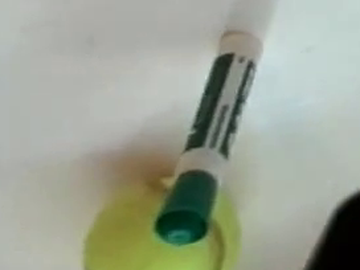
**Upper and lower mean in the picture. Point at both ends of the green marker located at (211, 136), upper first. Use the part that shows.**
(244, 33) and (175, 245)

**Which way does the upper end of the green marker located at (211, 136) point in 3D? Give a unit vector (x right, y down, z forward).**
x=0.17, y=-0.63, z=0.76

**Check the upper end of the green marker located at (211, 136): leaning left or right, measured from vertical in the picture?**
Right

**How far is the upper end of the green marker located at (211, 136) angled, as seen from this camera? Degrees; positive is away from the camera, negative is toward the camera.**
50

